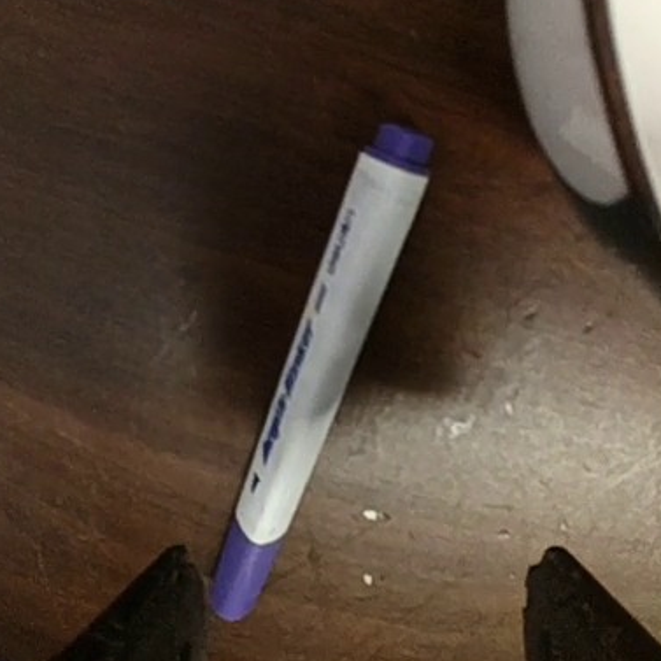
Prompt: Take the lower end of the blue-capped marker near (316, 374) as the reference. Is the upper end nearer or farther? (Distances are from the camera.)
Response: Nearer

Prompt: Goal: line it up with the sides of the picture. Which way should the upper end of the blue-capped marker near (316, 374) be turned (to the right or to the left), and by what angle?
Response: Turn it to the left by 20 degrees

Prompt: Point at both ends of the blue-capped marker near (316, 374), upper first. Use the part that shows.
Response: (407, 129) and (225, 619)

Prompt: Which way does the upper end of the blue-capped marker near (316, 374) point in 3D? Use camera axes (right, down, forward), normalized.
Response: x=0.33, y=-0.89, z=-0.32

